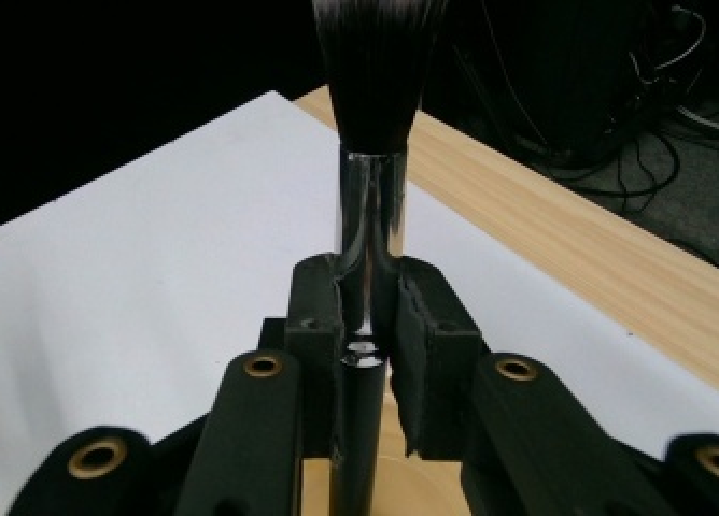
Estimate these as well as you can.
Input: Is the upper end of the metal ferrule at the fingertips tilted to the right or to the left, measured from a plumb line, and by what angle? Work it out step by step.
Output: Ends: upper (375, 150); lower (365, 345)
Axis, lower to upper (right, down, forward): (0.04, -0.94, -0.35)
Up: (-0.10, -0.64, -0.76)
Result: Right by 11°.
